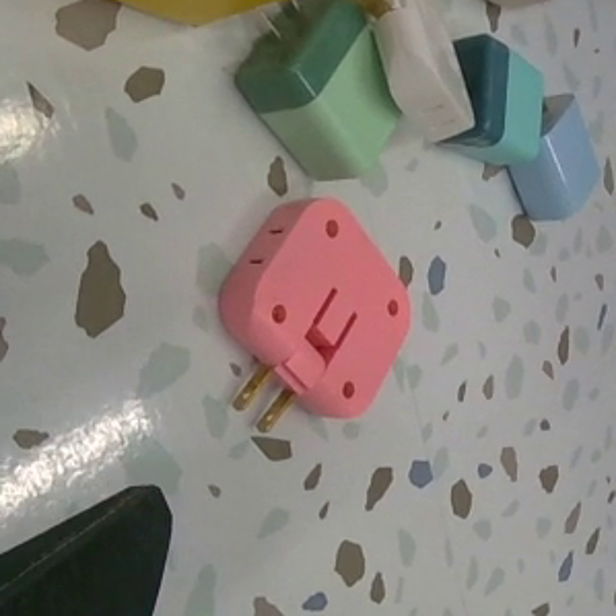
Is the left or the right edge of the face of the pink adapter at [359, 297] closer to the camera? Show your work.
Normal (right, down, forward): x=0.68, y=0.01, z=-0.73
Result: The left edge.
